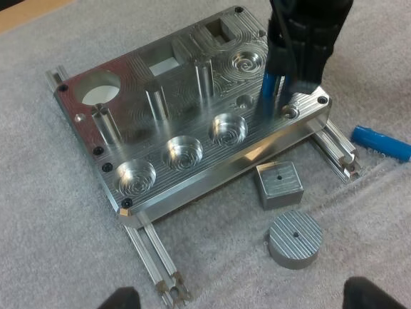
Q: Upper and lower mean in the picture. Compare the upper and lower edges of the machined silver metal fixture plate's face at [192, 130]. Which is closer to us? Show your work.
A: Normal (right, down, forward): (-0.06, -0.52, -0.85)
Result: the lower edge
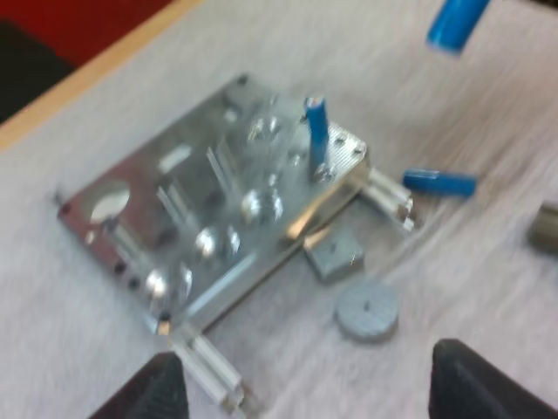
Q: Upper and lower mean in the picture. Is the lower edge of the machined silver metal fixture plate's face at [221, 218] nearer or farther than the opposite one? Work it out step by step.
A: Normal (right, down, forward): (-0.17, -0.56, -0.81)
Result: nearer
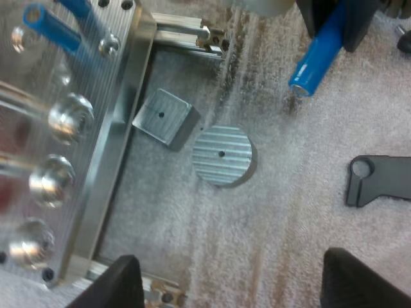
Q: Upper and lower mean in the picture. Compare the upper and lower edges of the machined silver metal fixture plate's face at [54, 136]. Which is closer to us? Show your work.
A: Normal (right, down, forward): (-0.25, -0.17, -0.95)
Result: the lower edge
